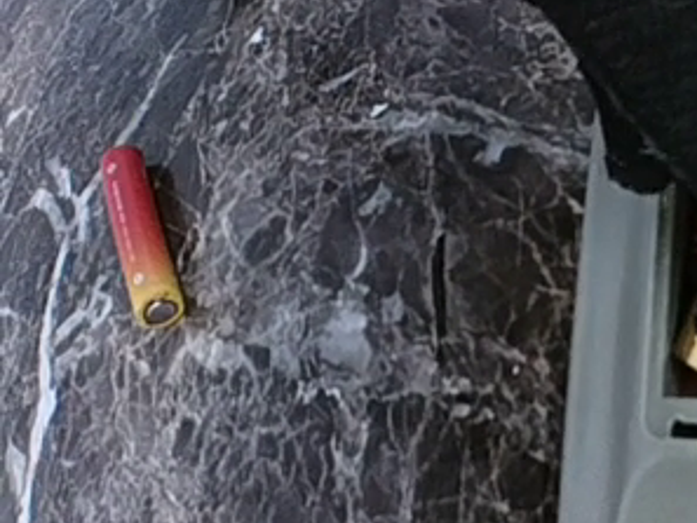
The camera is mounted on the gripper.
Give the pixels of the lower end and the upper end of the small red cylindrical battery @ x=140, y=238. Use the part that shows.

x=166, y=327 and x=118, y=147

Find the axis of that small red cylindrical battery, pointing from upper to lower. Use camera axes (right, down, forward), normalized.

x=0.37, y=0.73, z=-0.57

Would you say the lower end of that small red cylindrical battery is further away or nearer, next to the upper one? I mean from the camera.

Nearer

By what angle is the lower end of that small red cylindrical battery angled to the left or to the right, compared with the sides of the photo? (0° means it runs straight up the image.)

To the right by 15°

